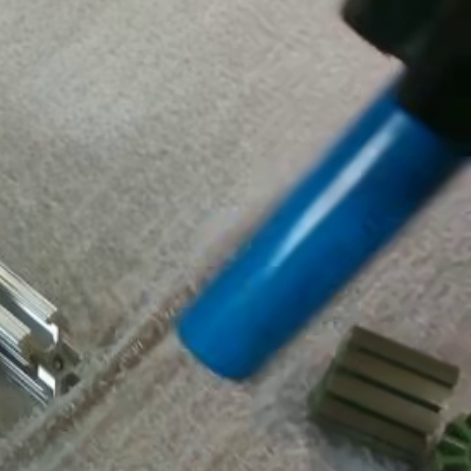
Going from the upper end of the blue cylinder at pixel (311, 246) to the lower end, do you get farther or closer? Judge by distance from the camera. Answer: farther
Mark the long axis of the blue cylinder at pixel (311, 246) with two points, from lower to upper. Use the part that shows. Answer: (203, 362) and (430, 118)
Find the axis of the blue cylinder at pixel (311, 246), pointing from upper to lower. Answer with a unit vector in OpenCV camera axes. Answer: x=-0.60, y=0.72, z=0.33
